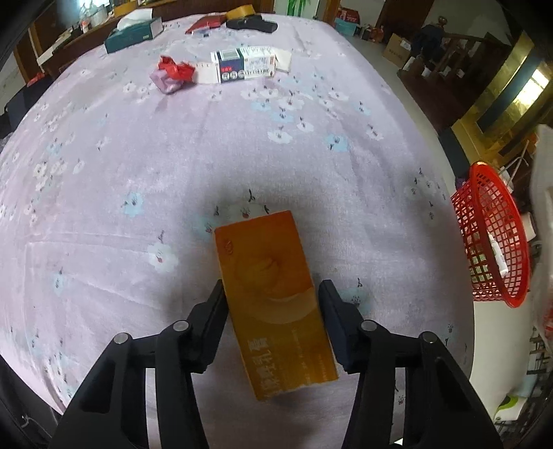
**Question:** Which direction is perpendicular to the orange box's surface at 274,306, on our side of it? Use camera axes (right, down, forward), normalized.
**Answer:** (0.04, -0.39, -0.92)

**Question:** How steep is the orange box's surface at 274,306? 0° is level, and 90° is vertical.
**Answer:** 3°

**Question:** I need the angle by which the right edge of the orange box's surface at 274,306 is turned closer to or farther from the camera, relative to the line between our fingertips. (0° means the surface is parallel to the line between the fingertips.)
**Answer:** 1° farther from the camera

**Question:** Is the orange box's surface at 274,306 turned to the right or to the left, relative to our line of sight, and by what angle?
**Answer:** 2° to the right

